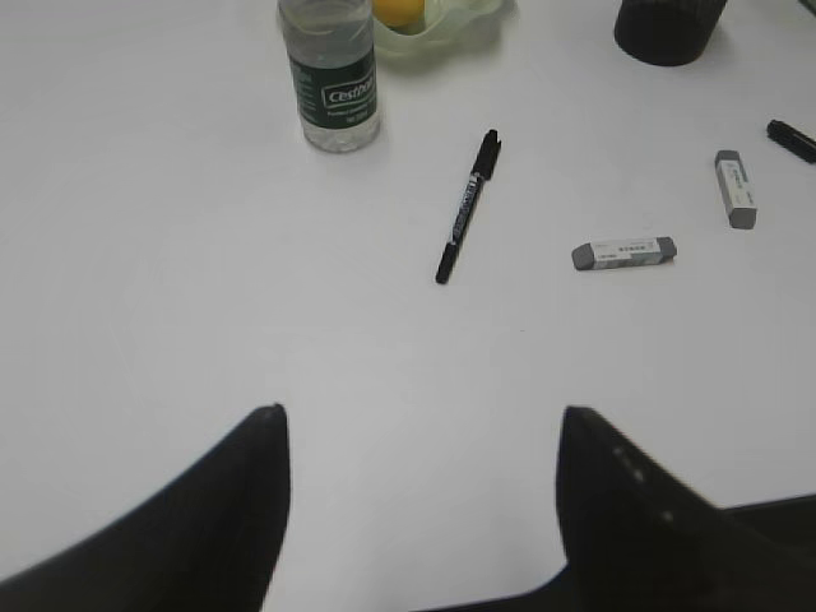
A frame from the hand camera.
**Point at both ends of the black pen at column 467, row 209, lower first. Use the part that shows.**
column 439, row 283 and column 496, row 131

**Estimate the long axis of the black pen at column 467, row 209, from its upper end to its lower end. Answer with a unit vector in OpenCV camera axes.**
[-0.32, 0.81, -0.49]

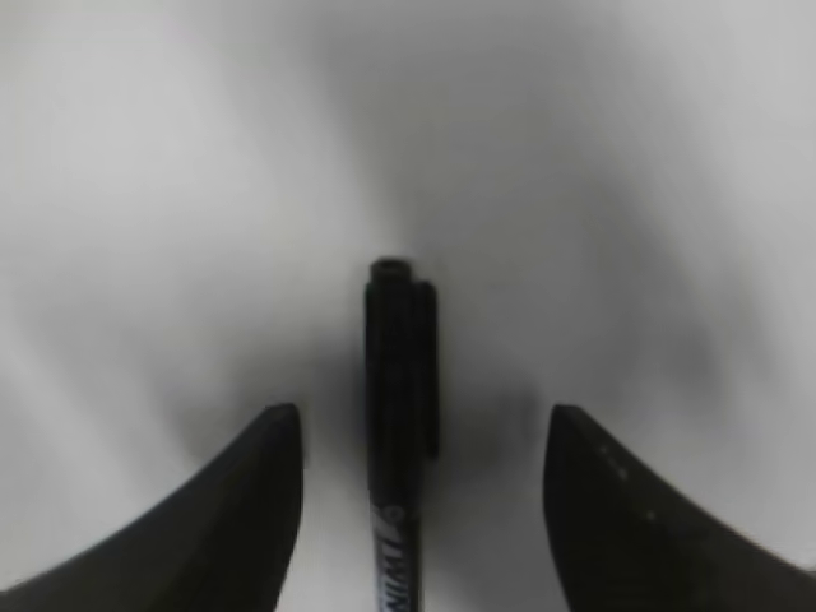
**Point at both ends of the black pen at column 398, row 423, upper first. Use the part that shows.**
column 401, row 259 and column 394, row 611

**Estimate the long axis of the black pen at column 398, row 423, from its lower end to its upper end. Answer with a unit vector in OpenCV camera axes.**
[0.02, -0.93, -0.37]

